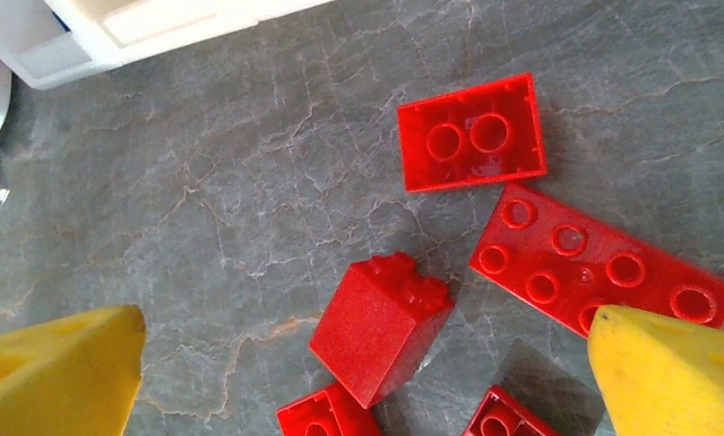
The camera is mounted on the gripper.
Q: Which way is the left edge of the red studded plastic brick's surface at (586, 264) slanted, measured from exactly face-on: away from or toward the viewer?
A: away from the viewer
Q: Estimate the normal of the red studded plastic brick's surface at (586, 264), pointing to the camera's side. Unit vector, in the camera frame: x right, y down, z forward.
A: (-0.57, -0.01, -0.82)
